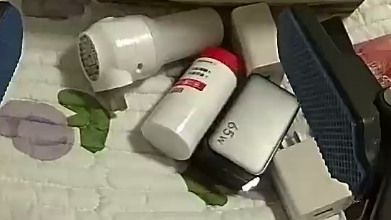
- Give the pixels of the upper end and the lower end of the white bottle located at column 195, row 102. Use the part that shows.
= column 230, row 51 and column 159, row 152
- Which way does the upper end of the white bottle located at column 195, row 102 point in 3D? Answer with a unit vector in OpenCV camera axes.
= [0.49, -0.74, 0.47]
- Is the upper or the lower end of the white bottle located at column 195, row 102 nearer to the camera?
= The lower end.
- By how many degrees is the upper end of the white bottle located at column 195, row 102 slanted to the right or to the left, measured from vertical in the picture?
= To the right by 35°.
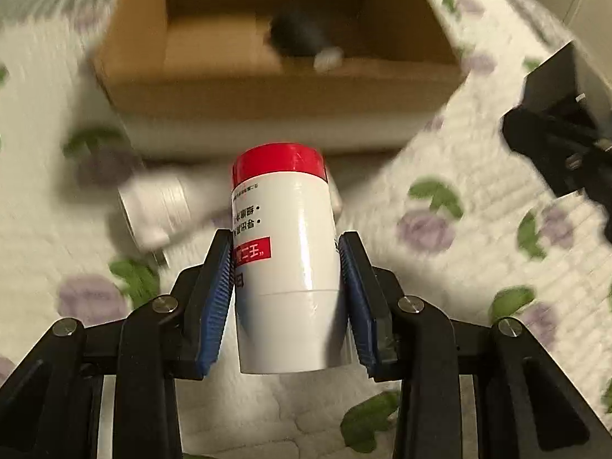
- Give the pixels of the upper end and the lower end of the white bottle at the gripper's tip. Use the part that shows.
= column 280, row 142 and column 289, row 373
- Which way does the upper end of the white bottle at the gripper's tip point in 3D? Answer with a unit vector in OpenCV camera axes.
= [-0.06, -0.95, 0.30]
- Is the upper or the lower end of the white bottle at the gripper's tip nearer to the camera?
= The lower end.
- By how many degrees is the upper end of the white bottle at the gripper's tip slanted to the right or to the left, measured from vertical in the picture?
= To the left by 2°.
